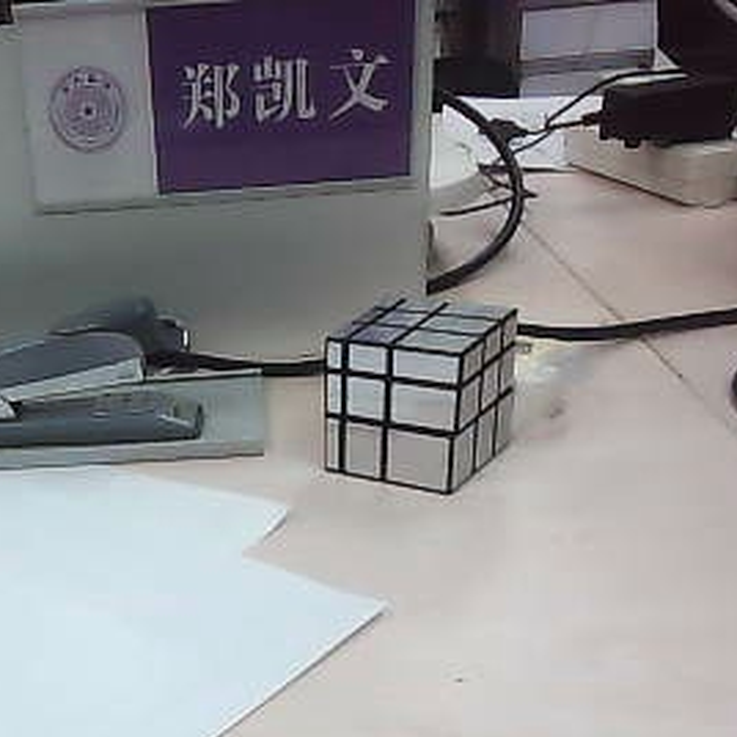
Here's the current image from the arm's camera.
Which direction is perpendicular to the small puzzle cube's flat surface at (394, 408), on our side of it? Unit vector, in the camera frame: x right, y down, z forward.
[-0.44, 0.29, -0.85]

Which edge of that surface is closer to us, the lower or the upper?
Upper

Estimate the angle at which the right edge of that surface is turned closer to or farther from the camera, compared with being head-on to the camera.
26 deg closer

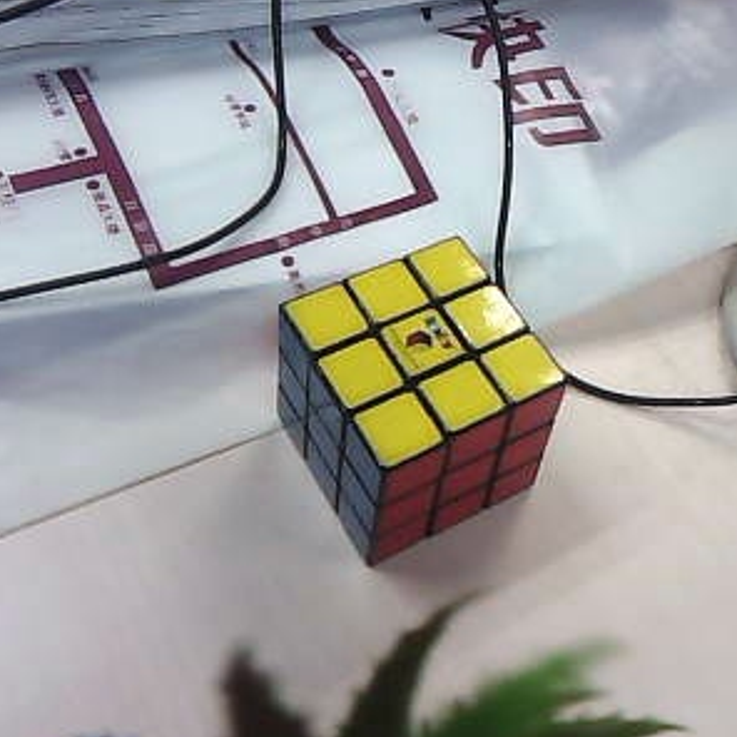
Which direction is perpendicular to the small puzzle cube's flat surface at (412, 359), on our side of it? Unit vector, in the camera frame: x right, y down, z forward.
[0.05, -0.54, -0.84]

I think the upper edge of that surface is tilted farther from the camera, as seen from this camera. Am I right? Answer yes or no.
Yes

